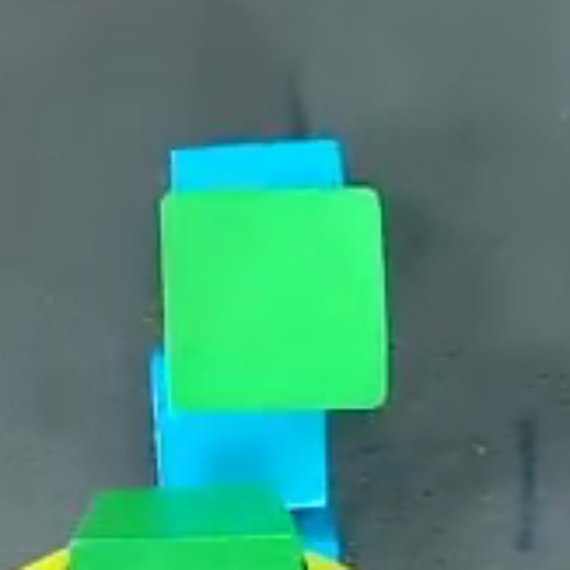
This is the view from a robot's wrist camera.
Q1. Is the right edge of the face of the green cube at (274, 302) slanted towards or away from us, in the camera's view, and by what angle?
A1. 1 deg away from us

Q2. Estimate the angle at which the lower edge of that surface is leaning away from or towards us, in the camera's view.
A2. 2 deg away from us

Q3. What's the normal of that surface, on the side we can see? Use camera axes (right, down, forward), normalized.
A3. x=0.03, y=0.01, z=-1.00

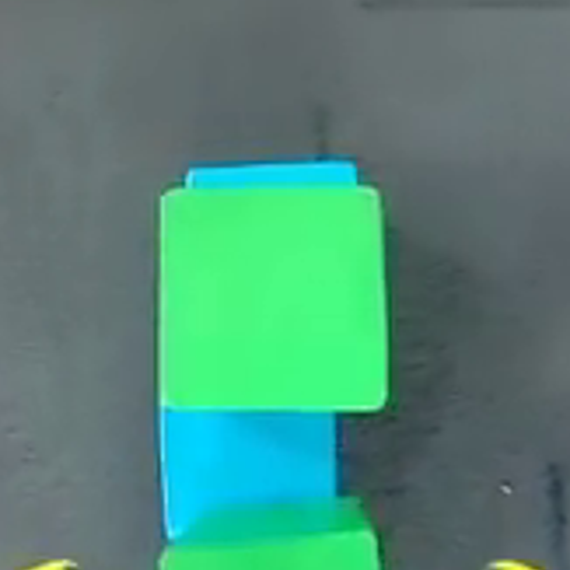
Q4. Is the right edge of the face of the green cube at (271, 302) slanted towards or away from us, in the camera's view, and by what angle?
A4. 4 deg towards us

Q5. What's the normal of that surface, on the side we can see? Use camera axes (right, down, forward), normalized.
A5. x=-0.04, y=-0.10, z=-0.99

